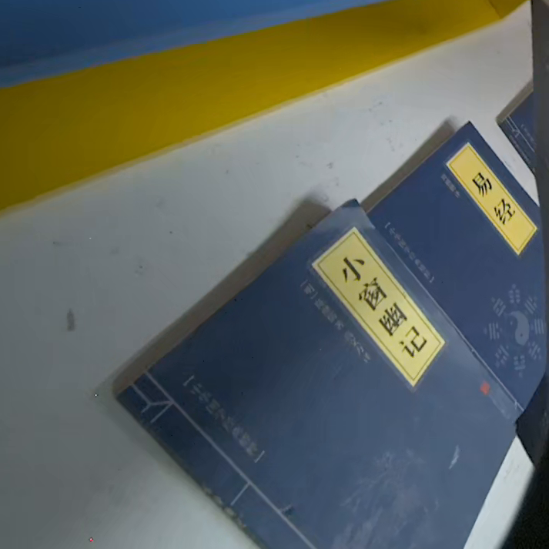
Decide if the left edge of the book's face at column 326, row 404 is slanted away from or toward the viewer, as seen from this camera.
Toward the viewer
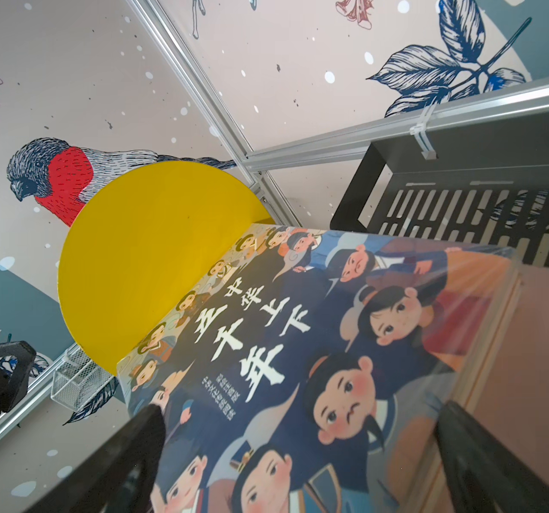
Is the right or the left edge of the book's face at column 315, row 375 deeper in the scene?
The left edge
